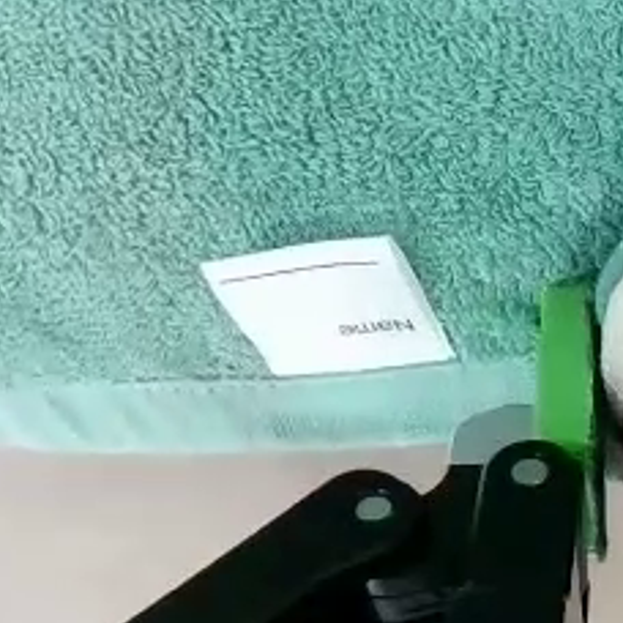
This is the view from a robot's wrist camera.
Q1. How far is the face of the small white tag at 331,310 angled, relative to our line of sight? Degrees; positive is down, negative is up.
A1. 34

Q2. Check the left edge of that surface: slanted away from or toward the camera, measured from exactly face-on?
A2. away from the camera

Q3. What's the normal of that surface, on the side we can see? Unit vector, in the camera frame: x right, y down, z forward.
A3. [-0.26, 0.55, -0.79]

